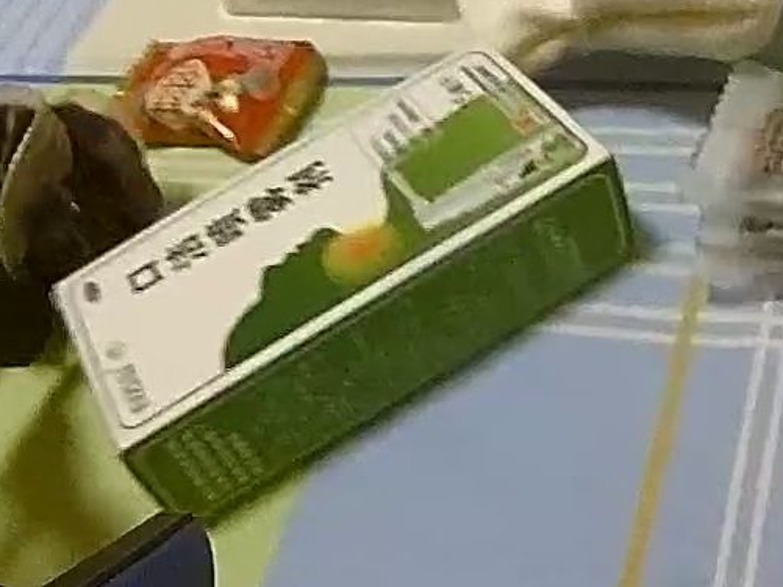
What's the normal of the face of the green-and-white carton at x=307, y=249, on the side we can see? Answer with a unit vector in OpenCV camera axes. (-0.29, -0.62, -0.73)
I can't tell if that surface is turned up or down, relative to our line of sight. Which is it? up
